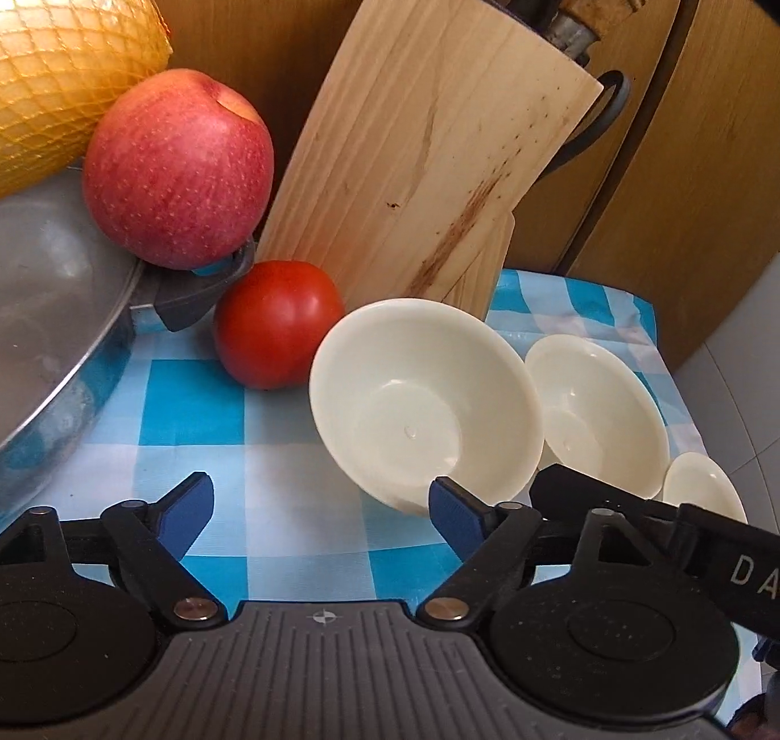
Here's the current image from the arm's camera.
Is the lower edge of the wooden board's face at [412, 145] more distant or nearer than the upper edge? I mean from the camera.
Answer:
More distant
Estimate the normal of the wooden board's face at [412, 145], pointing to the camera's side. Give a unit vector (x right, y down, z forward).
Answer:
(0.00, 0.76, -0.65)
